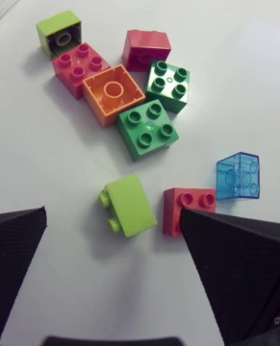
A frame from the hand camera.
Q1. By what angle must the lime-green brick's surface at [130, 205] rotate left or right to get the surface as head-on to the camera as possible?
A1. turn it left by 11 degrees

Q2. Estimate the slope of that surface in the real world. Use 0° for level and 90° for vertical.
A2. 1 degree

